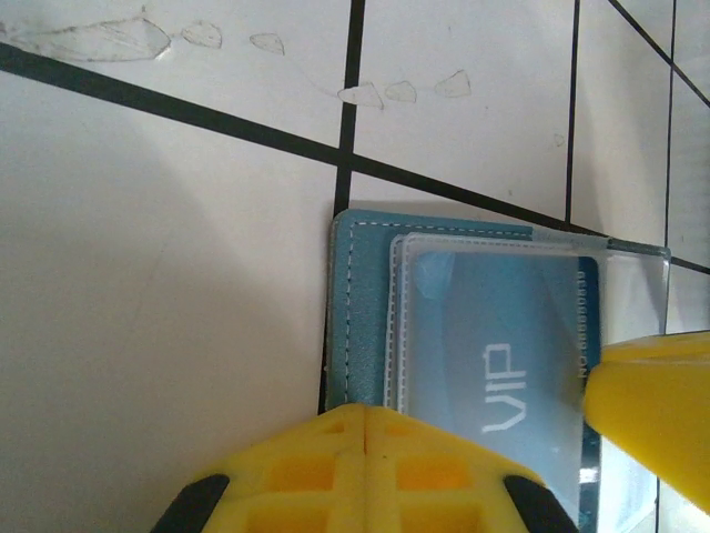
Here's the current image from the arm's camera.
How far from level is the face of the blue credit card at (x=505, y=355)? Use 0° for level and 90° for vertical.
12°
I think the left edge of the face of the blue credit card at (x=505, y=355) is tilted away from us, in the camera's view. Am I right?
no
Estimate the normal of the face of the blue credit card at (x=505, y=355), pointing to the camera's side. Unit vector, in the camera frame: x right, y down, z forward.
(0.43, -0.02, -0.90)
